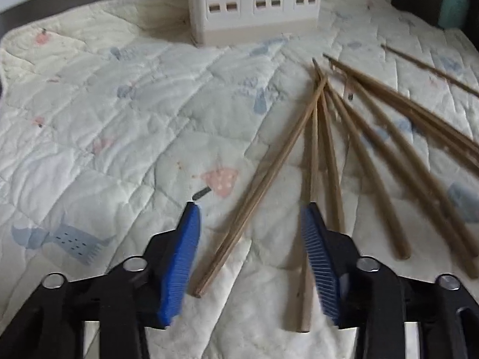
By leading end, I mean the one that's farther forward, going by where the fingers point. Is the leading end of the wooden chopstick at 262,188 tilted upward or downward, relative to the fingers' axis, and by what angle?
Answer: Upward by 31°.
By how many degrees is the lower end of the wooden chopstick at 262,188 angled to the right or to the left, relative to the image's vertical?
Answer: To the left by 31°.
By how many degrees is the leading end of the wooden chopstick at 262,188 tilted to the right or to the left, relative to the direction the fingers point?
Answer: To the right by 31°.
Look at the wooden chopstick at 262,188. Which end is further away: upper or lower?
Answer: The upper end.
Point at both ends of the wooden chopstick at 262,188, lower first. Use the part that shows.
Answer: 194,295 and 326,77
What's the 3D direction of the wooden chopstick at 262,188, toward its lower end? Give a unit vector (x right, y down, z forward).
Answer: [-0.49, 0.71, -0.50]
